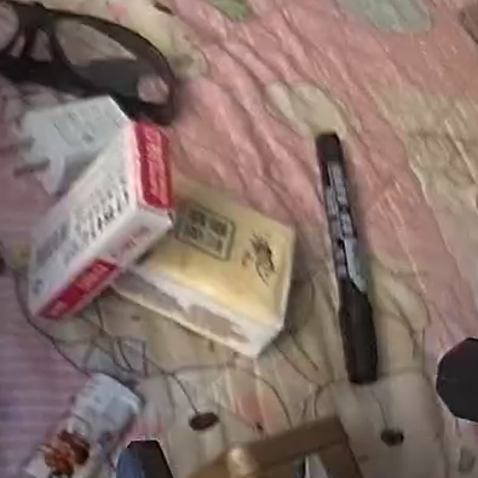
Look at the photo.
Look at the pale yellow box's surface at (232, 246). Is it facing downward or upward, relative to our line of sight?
Upward
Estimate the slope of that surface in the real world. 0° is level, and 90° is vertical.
3 deg
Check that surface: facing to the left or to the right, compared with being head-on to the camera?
To the right
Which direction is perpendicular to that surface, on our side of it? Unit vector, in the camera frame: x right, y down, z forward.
x=0.45, y=-0.61, z=-0.66
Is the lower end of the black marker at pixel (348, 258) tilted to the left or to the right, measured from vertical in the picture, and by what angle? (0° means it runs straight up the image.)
9 deg to the right
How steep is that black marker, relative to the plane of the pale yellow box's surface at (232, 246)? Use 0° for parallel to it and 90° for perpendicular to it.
6 deg
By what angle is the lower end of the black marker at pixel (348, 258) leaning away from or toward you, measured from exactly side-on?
33 deg toward me
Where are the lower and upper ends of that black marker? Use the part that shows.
(363, 383) and (326, 133)
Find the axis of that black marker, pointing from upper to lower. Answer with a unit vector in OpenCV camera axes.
x=0.05, y=0.82, z=-0.57
